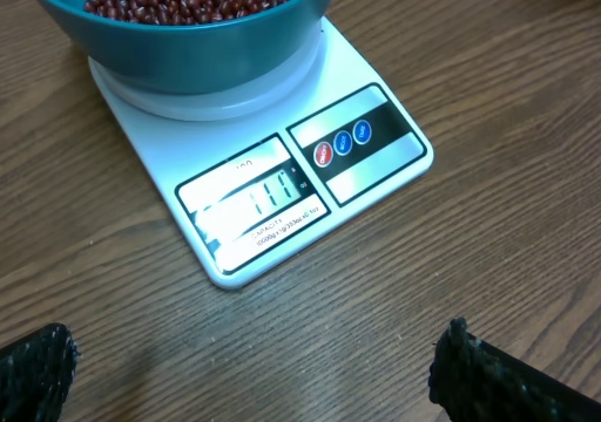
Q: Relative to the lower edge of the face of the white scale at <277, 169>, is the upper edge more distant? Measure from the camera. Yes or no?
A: yes
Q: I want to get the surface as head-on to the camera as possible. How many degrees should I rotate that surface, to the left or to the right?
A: turn it left by 8°
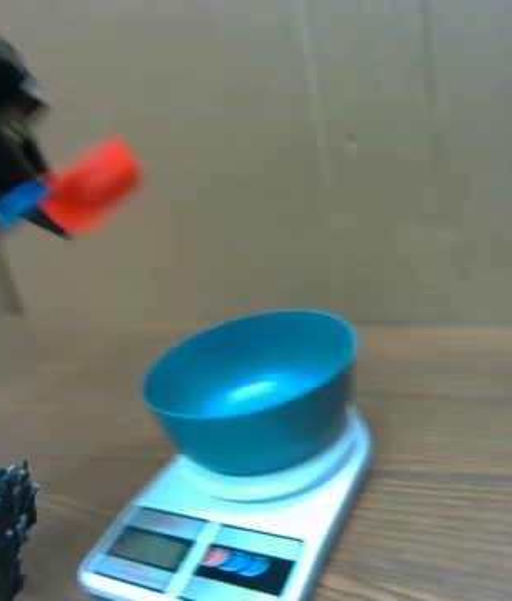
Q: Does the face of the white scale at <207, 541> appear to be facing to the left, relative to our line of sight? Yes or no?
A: yes
